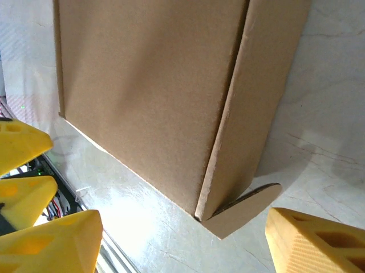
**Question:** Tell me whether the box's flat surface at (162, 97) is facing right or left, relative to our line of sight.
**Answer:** left

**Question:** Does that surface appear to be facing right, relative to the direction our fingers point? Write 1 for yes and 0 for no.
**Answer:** 0

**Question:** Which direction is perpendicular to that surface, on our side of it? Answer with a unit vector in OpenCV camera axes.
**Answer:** (-0.66, 0.17, -0.73)

